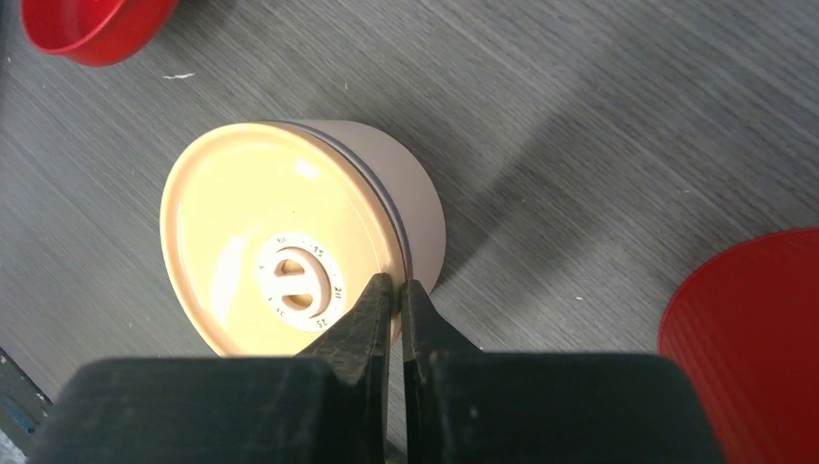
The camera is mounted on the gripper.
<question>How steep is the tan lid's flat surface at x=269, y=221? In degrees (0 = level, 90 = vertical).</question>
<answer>1°</answer>
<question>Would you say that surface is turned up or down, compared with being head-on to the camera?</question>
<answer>down</answer>
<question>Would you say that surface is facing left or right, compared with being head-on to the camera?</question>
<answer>left</answer>
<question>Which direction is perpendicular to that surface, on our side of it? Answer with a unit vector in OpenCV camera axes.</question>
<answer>[-0.34, 0.28, -0.90]</answer>
